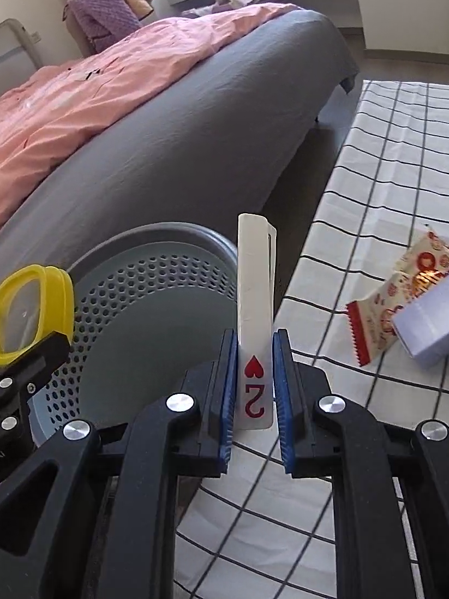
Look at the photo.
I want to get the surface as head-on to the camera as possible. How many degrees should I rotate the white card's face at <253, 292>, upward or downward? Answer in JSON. {"turn": "down", "degrees": 19}
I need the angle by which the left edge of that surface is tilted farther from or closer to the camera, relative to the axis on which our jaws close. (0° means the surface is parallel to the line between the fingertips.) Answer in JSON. {"direction": "closer", "degrees": 6}
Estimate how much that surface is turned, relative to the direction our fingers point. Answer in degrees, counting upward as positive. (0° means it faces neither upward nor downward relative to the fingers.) 40
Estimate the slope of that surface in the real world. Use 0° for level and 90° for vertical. 21°
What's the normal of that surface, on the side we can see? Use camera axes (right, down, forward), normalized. x=0.02, y=-0.31, z=-0.95
